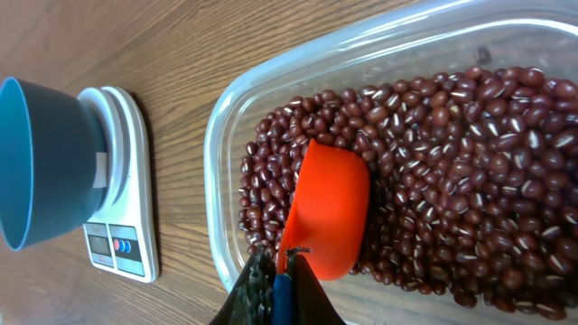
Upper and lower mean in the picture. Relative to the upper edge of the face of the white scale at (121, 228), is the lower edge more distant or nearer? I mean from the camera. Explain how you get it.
Normal (right, down, forward): x=-0.58, y=0.12, z=-0.81
Result: more distant
